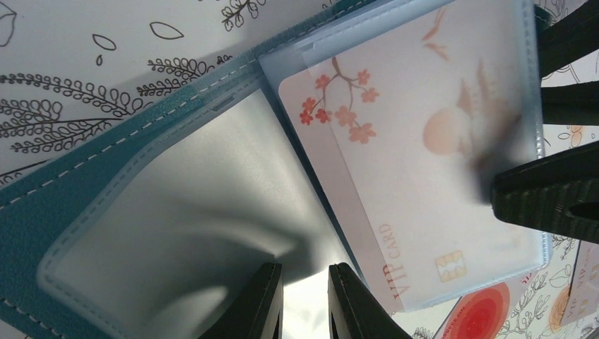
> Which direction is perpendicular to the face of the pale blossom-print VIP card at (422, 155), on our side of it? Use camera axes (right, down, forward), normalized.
x=0.09, y=0.33, z=-0.94
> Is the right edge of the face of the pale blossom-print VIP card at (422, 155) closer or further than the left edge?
further
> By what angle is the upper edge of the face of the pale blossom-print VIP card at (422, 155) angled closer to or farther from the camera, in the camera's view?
19° closer
